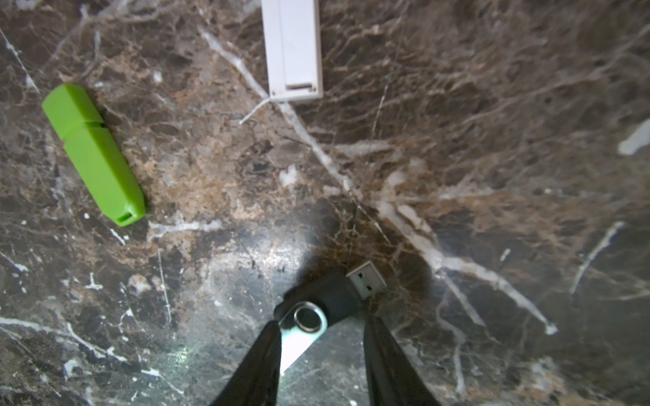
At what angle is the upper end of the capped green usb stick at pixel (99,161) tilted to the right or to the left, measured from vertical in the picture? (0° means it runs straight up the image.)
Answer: 29 deg left.
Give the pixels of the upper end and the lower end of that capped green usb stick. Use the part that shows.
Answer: (56,84) and (133,222)
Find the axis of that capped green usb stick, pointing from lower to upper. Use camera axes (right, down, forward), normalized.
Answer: [-0.41, -0.90, -0.16]
